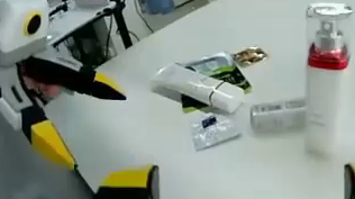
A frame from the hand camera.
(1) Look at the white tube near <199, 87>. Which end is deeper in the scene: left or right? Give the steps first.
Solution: Ends: left <156, 69>; right <242, 104>
Axis, right to left (right, down, forward): [-0.63, -0.31, 0.72]
Result: the left end
